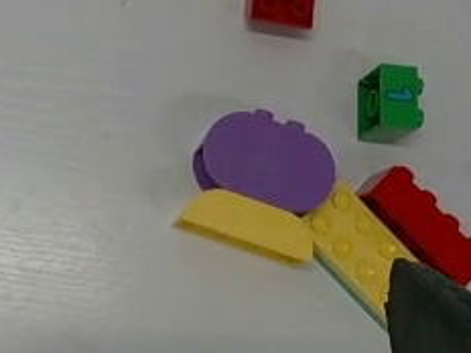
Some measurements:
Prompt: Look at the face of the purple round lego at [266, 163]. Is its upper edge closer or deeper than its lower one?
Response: Deeper

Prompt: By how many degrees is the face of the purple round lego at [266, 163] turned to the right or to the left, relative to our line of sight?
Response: Right by 15 degrees

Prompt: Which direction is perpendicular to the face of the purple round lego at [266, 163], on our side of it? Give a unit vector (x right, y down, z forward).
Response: (0.21, -0.17, -0.96)

